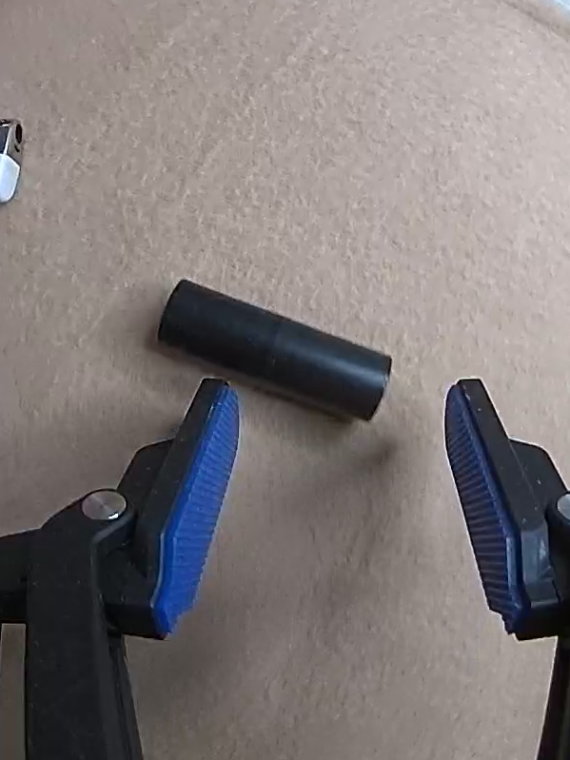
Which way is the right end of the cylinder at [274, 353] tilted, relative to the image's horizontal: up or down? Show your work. Ends: right [383, 399]; left [166, 303]
Result: down
